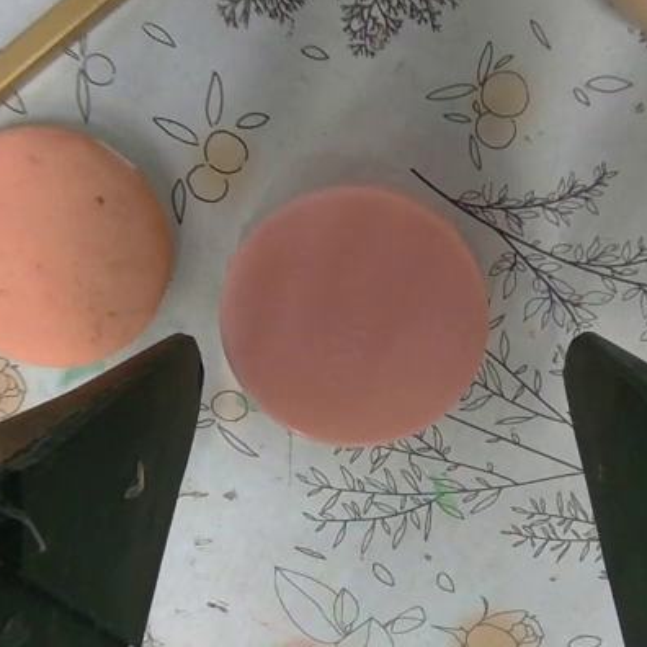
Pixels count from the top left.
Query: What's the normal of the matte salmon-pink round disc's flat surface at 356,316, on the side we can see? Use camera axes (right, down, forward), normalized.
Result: [-0.08, 0.27, -0.96]
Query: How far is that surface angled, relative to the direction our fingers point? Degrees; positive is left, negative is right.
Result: -1
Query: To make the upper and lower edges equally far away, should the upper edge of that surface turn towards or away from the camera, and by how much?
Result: Turn it 15° away from the camera.
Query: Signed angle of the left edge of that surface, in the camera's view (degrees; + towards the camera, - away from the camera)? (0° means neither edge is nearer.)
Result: -2
